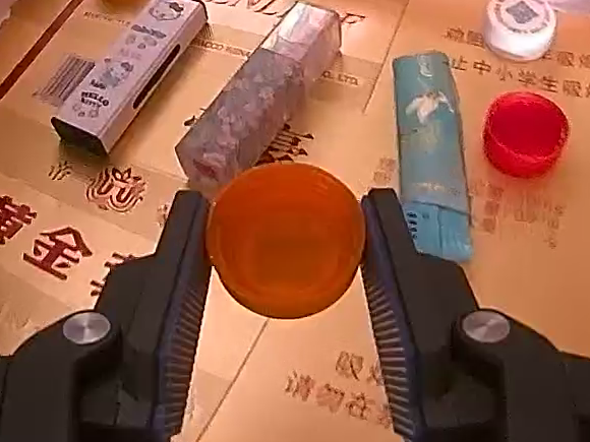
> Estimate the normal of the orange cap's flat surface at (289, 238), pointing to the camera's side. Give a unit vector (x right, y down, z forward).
(-0.08, -0.26, -0.96)
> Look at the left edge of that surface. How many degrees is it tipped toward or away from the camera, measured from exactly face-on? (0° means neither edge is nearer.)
Away by 5°.
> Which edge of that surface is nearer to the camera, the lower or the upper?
Lower.
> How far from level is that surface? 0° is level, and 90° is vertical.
12°.
